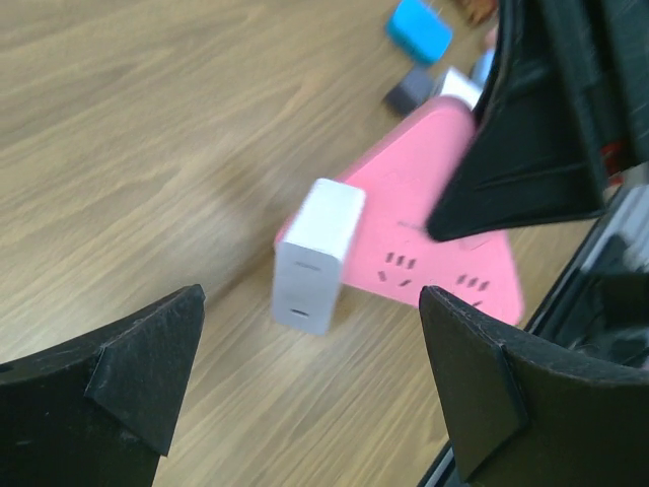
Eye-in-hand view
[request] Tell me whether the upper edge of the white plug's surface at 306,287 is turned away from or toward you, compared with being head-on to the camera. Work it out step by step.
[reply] Normal (right, down, forward): x=-0.29, y=0.68, z=-0.67
Result: Toward me.
